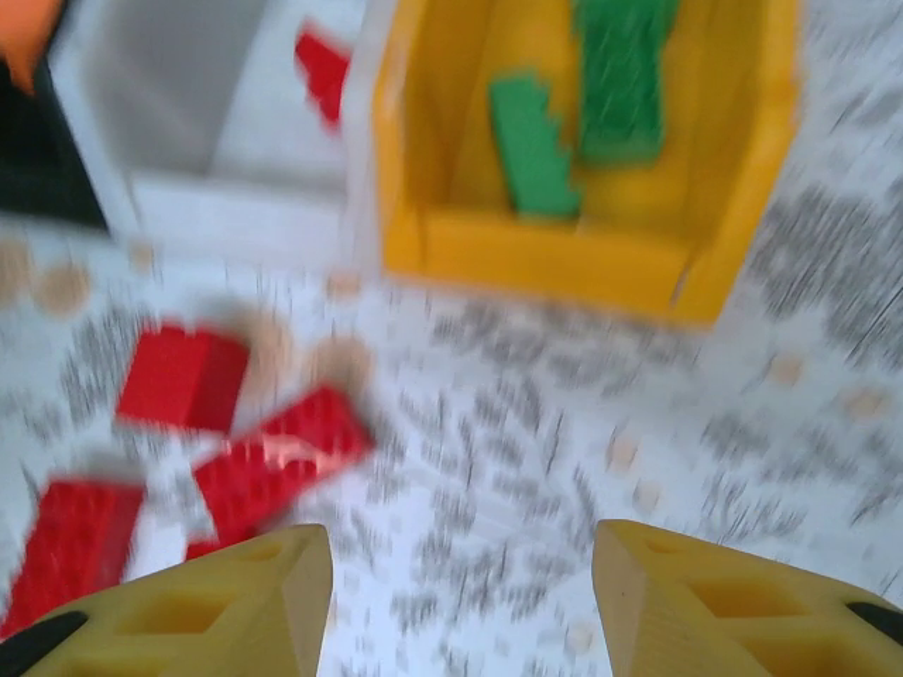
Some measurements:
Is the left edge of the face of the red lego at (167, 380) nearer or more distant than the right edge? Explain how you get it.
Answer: Normal (right, down, forward): [-0.15, -0.23, -0.96]
Result: more distant
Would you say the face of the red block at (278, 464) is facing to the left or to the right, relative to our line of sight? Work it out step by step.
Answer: Normal (right, down, forward): [-0.13, -0.22, -0.97]
Result: left
